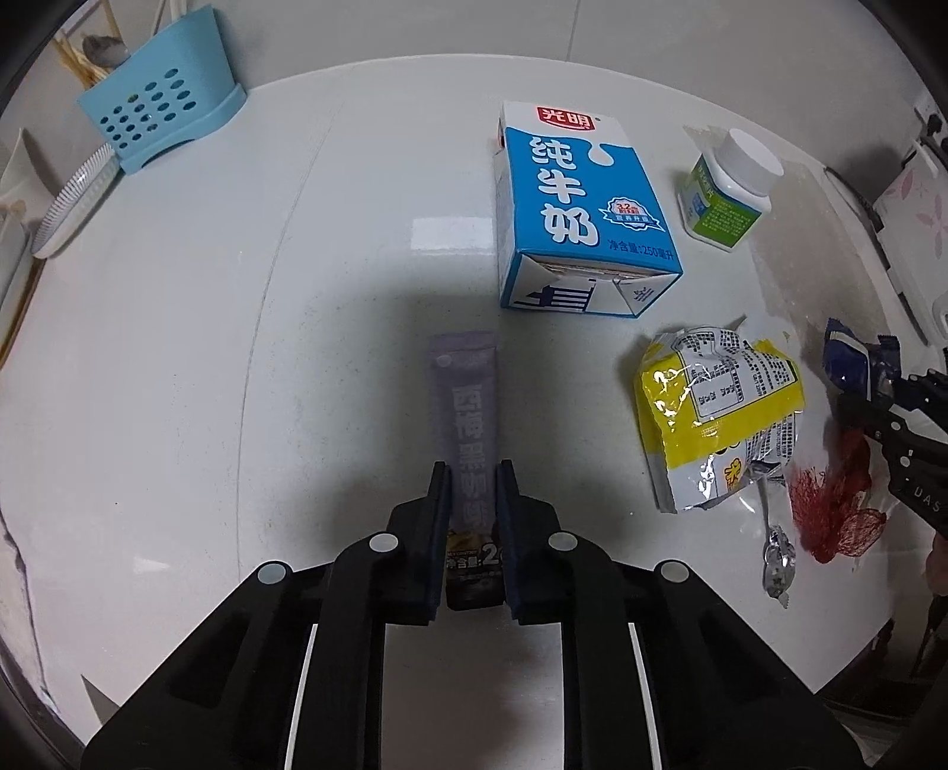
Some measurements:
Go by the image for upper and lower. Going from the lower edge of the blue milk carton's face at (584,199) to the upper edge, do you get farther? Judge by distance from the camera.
Yes.
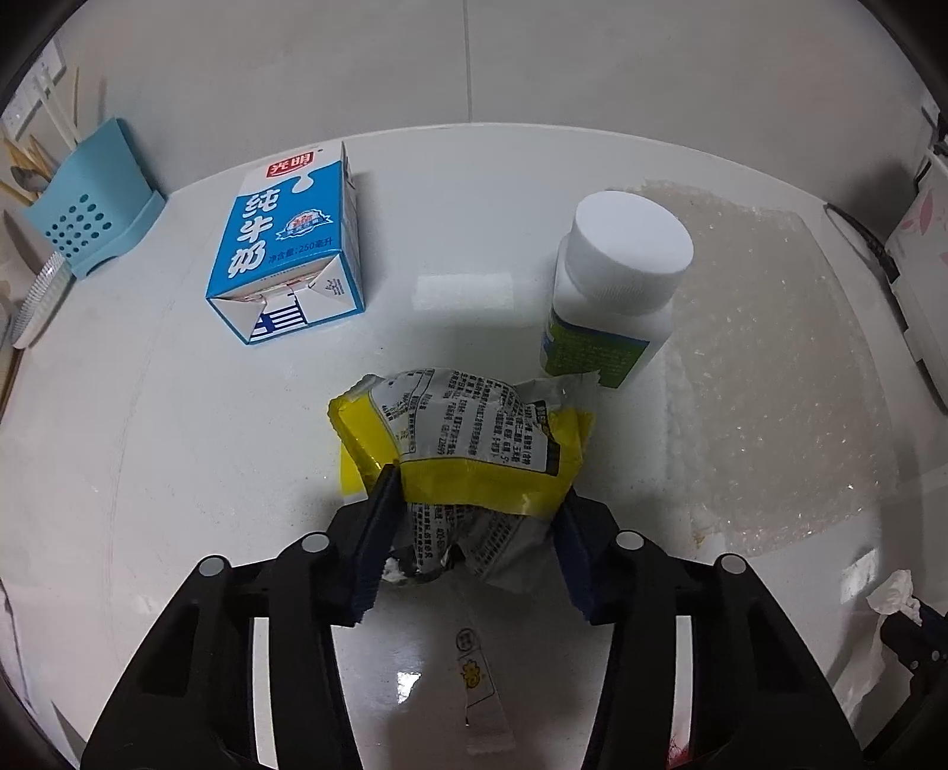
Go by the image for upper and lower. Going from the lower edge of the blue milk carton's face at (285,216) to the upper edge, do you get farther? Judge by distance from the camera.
Yes.
